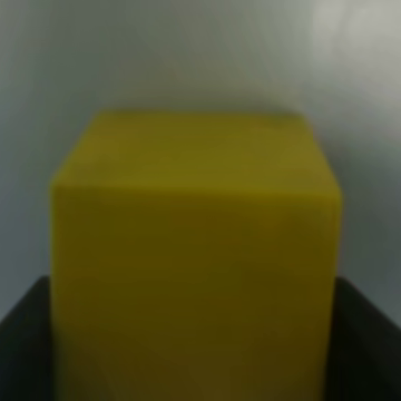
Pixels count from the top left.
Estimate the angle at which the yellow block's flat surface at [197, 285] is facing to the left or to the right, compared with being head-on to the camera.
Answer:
0 degrees
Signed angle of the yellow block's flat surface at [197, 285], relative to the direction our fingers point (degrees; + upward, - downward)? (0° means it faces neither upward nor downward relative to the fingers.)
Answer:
10
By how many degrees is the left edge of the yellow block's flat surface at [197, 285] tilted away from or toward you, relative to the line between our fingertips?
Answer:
Away by 2 degrees
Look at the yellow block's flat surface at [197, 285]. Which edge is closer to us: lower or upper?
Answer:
Upper
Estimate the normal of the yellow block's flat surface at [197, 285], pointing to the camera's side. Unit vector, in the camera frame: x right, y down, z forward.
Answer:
(0.00, 0.31, -0.95)
